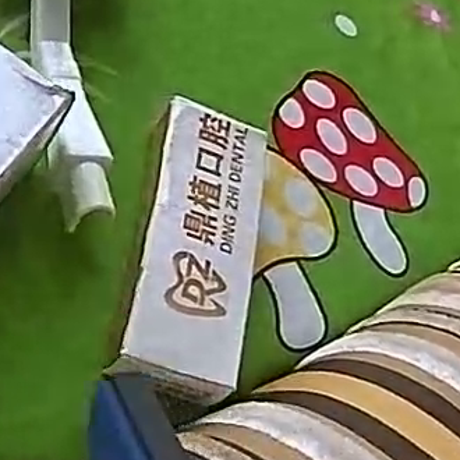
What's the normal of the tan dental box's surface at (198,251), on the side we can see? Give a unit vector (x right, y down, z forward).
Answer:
(0.44, -0.43, -0.79)
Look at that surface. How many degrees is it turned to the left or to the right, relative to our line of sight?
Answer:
27° to the right
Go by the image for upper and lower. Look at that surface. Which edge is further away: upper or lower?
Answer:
The upper edge
